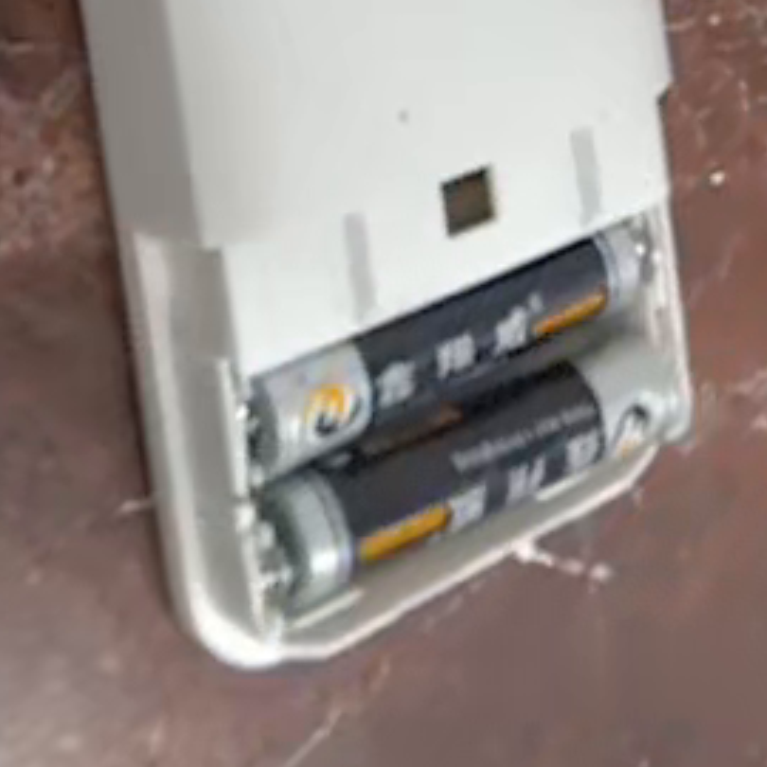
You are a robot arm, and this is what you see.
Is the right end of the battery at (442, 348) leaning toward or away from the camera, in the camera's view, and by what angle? 37° away
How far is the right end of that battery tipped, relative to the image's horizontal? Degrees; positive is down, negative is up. -24
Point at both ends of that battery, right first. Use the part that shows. (642, 259) and (242, 437)
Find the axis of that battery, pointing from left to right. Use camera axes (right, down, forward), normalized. (0.76, -0.32, 0.57)
